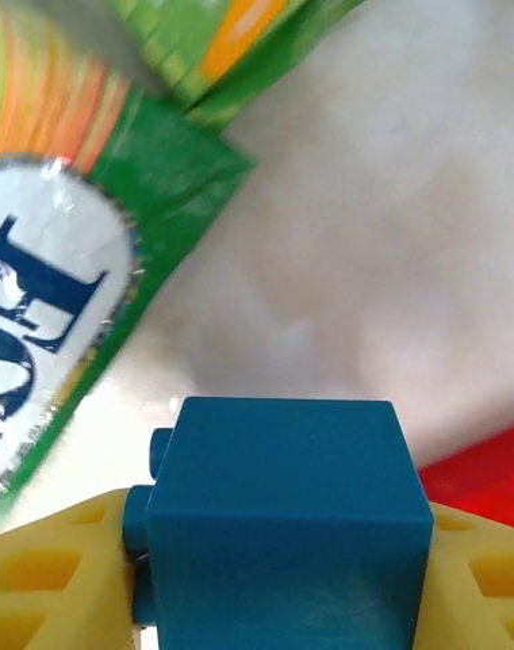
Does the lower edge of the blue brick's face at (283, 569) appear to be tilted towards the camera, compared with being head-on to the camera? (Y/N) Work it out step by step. Normal (right, down, forward): [-0.05, 0.33, -0.94]
Result: N
